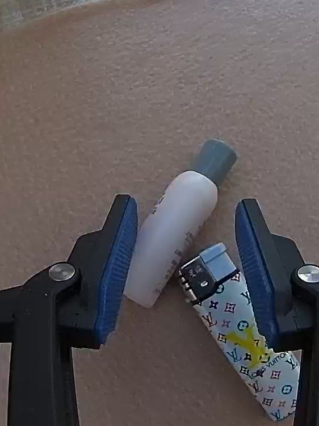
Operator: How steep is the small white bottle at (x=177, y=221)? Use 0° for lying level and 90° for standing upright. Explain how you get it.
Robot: Ends: upper (x=223, y=142); lower (x=128, y=298)
Axis, lower to upper (right, down, forward): x=0.52, y=-0.82, z=0.24
Up: x=0.04, y=-0.19, z=-0.98
Result: 3°
